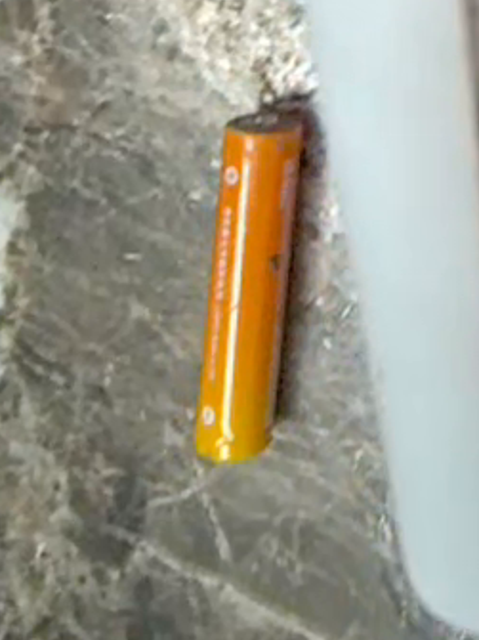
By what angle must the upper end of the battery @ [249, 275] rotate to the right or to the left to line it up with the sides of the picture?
Turn it 5 degrees left.
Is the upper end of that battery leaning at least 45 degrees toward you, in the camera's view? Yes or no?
No.
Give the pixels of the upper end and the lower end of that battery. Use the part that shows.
[266, 103] and [232, 463]
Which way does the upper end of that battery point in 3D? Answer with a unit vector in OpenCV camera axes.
x=0.03, y=-0.93, z=-0.36
